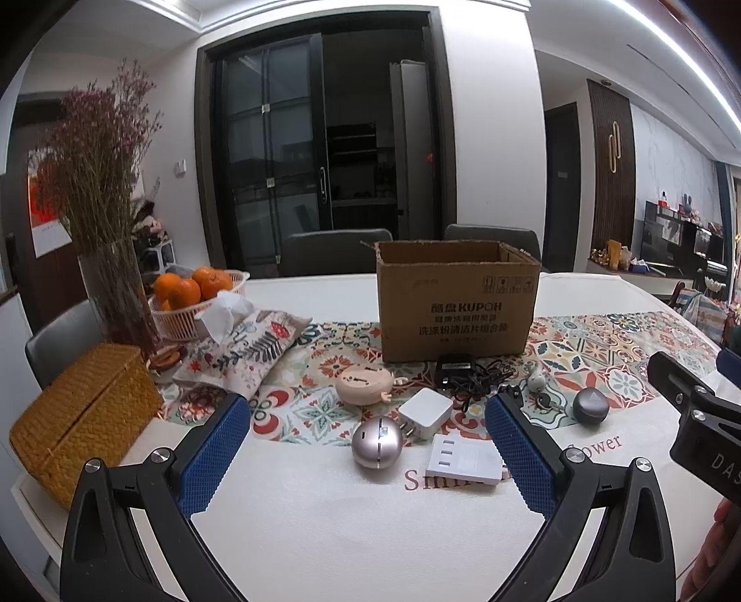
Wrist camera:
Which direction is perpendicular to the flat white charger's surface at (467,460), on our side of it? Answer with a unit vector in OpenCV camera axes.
x=-0.08, y=-0.91, z=-0.40
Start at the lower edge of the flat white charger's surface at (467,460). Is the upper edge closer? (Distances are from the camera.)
nope
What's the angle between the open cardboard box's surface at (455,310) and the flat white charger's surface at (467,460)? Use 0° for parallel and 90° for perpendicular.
89°
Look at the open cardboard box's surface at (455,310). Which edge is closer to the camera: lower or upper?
upper
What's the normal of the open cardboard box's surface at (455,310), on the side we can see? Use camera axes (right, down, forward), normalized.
x=0.00, y=0.42, z=-0.91
